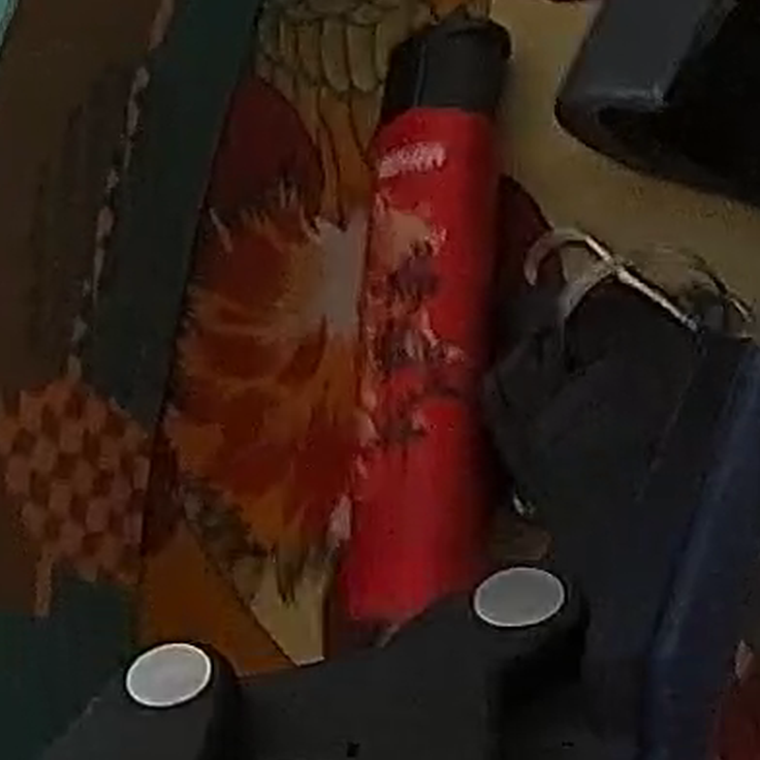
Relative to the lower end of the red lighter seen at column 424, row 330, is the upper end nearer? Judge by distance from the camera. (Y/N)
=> N
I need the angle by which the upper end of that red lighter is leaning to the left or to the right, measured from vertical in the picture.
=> 3 deg to the right
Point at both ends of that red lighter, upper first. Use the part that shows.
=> column 456, row 12 and column 417, row 648
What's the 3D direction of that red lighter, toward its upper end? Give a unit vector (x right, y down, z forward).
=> [0.09, -0.96, 0.26]
